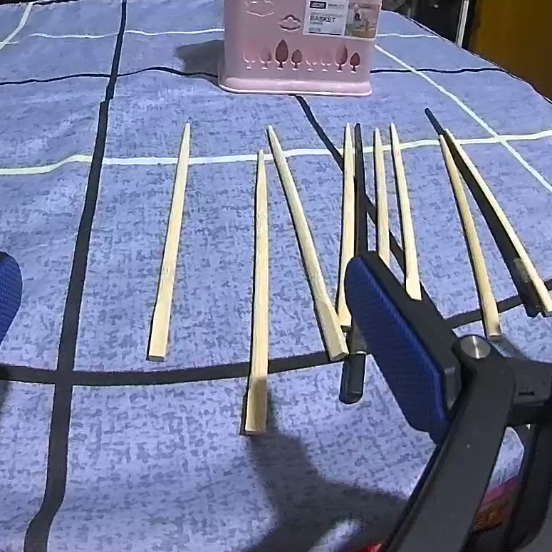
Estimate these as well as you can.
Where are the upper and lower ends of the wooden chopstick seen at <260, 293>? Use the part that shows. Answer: <260, 150> and <254, 434>
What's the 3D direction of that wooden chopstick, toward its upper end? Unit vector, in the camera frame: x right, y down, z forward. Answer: x=-0.02, y=-0.73, z=0.68
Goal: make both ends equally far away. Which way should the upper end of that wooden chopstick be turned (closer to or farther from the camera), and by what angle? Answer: turn it closer to the camera by 46 degrees
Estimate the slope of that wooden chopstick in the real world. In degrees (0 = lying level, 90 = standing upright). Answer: 0 degrees
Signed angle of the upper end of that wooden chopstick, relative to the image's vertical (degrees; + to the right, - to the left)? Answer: 1
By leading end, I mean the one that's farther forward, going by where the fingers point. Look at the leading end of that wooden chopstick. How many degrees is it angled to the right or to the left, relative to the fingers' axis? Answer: to the right by 9 degrees
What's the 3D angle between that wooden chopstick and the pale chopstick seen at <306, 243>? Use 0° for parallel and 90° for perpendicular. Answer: 7 degrees
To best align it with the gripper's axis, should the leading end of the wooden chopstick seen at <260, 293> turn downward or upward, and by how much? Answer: turn it downward by 14 degrees
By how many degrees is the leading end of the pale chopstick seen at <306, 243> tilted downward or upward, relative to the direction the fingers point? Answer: upward by 14 degrees
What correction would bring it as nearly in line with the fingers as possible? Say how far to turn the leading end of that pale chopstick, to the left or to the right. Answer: turn it to the left by 1 degree
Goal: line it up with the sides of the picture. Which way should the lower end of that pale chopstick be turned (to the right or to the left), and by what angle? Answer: turn it to the left by 16 degrees
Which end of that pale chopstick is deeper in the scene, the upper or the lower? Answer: the upper end
